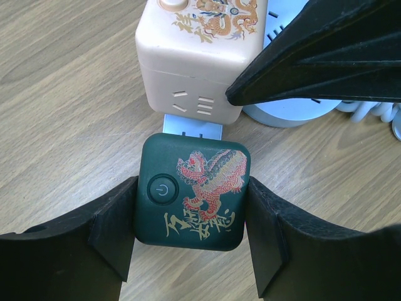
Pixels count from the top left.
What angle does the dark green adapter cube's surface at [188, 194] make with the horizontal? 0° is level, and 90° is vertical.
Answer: 1°
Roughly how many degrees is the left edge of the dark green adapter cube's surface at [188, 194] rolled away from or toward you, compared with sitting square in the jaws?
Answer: 5° toward
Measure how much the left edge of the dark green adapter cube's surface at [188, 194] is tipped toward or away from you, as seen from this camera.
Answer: 2° toward
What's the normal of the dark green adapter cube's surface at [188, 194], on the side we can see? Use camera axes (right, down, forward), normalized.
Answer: x=0.08, y=-0.07, z=-0.99
